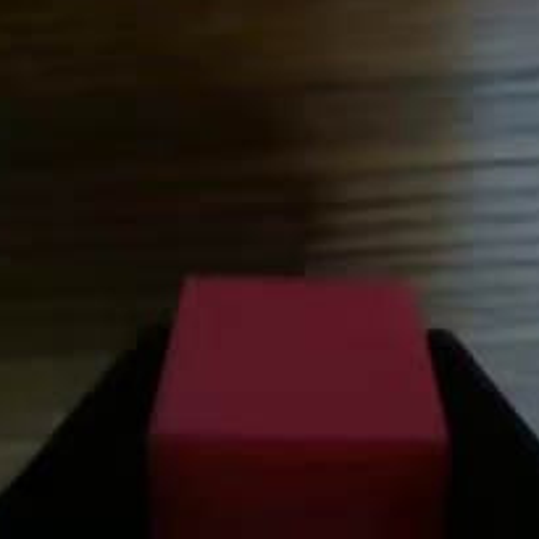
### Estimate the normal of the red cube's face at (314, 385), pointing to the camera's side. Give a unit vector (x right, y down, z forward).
(0.02, -0.84, -0.55)

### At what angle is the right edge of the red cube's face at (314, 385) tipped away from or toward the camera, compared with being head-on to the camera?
4 degrees away

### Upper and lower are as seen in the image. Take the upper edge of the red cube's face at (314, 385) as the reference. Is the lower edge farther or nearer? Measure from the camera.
Nearer

